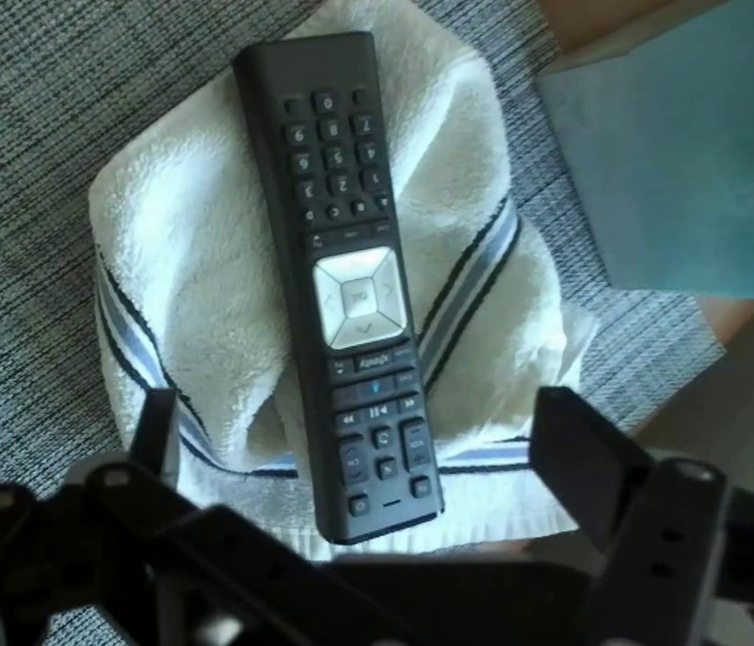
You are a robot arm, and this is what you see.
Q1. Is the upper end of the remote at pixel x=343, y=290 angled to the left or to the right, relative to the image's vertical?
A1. left

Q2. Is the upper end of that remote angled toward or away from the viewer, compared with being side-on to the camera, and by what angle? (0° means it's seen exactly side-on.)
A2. 7° toward

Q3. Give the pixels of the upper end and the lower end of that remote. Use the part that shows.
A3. x=303, y=33 and x=384, y=541

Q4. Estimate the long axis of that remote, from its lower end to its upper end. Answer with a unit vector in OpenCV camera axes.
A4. (-0.15, -0.98, -0.16)

